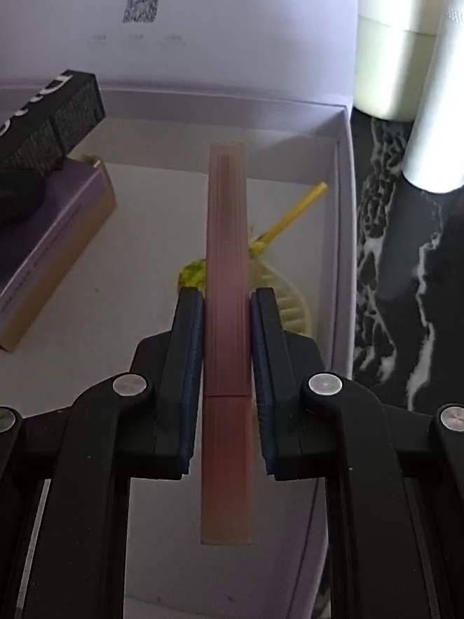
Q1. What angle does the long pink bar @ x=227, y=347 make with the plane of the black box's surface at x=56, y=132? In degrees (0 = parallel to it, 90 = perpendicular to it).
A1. 26°.

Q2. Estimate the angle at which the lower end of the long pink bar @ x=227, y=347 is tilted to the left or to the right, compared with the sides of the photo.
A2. 0°.

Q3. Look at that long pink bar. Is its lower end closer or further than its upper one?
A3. Closer.

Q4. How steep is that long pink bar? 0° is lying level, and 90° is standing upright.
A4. 2°.

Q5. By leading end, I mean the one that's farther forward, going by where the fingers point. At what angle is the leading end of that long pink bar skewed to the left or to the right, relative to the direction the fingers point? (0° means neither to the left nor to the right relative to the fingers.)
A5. 0°.

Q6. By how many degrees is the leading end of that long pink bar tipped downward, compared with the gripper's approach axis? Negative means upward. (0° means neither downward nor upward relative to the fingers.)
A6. -31

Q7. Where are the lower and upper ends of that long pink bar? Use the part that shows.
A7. x=227, y=545 and x=227, y=144

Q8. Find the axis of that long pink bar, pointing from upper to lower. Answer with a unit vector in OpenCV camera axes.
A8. (0.01, 0.88, -0.47)

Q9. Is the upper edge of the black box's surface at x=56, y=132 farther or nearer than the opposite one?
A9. Nearer.

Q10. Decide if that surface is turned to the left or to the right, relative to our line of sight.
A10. To the right.

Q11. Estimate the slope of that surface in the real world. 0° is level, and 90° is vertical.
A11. 90°.

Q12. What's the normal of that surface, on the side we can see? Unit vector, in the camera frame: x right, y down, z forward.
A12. (0.90, 0.38, -0.20)

